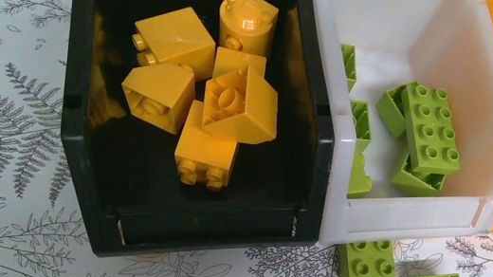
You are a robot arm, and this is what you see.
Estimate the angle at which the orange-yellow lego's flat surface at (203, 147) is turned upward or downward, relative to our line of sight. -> 26 deg up
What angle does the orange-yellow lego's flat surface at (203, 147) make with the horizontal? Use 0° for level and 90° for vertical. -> 2 deg
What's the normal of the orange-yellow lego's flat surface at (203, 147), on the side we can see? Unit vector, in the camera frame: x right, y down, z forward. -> (0.10, -0.46, -0.88)
